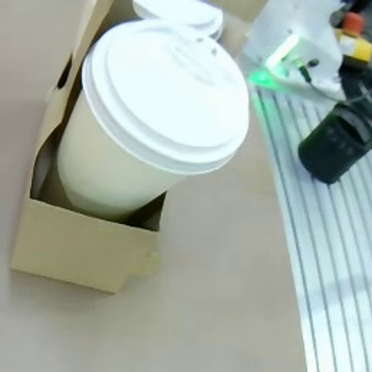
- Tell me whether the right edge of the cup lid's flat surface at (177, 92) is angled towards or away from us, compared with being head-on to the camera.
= away
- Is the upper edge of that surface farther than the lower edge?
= yep
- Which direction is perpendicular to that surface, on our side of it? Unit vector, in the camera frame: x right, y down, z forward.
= [0.40, -0.39, -0.83]
